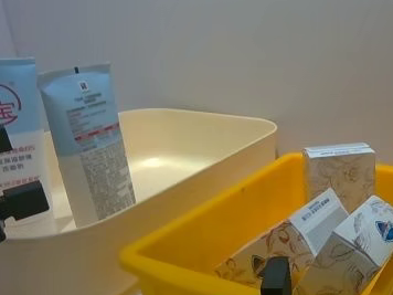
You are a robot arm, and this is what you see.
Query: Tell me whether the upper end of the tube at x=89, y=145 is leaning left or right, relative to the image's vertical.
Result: left
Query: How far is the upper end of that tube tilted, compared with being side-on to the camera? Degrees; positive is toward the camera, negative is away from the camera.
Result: 18
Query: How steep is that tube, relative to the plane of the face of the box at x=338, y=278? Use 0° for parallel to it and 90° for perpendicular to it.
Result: 2 degrees
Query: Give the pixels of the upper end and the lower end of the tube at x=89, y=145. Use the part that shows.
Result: x=71, y=65 and x=106, y=221
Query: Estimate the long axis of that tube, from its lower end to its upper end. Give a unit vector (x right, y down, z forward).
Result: [-0.09, -0.94, -0.33]
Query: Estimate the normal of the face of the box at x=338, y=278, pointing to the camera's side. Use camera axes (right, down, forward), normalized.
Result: [-0.67, 0.28, -0.68]
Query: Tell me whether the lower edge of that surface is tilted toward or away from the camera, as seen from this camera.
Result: away from the camera
